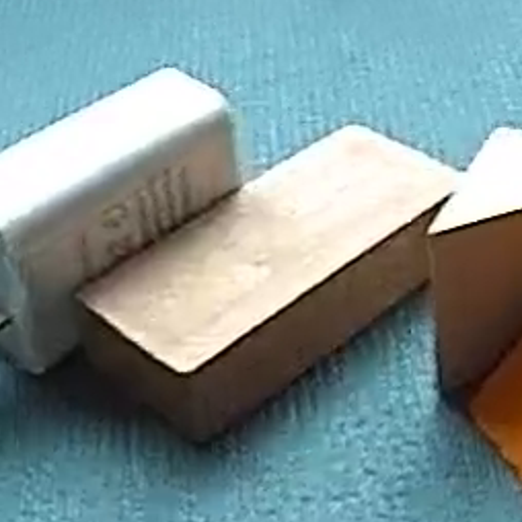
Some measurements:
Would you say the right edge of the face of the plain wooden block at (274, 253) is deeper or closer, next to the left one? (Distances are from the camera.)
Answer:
Closer.
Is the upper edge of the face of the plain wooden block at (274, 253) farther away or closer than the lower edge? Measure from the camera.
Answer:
Farther away.
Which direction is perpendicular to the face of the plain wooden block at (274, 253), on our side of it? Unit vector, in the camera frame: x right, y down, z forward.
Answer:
[-0.11, -0.77, -0.63]
